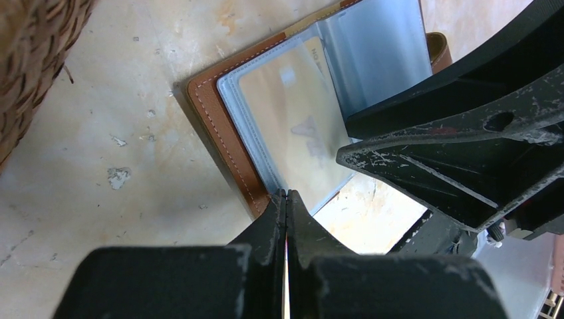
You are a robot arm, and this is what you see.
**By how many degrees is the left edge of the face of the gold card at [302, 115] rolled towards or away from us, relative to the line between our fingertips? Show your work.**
Normal (right, down, forward): (0.57, 0.16, -0.81)
Line between the fingertips: (1.00, 0.00, -0.02)
Result: 36° towards

